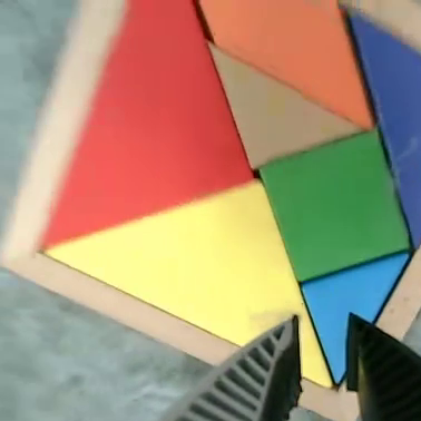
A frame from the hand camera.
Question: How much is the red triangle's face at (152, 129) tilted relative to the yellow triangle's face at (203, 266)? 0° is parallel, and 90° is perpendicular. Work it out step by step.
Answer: Normal (right, down, forward): x=-0.27, y=0.19, z=-0.94
Other normal: x=-0.28, y=0.22, z=-0.93
Result: 2 degrees

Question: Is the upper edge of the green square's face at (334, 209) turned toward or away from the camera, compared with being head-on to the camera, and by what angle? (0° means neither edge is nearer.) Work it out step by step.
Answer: Normal (right, down, forward): x=-0.25, y=0.16, z=-0.96
Result: 9 degrees toward the camera

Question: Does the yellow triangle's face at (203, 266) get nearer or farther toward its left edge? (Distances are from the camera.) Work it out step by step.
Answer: Normal (right, down, forward): x=-0.28, y=0.22, z=-0.93
Result: farther

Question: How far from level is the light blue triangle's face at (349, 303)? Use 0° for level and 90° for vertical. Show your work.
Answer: Normal (right, down, forward): x=-0.23, y=0.20, z=-0.95
Up: x=-0.26, y=0.21, z=-0.94
Result: 2 degrees

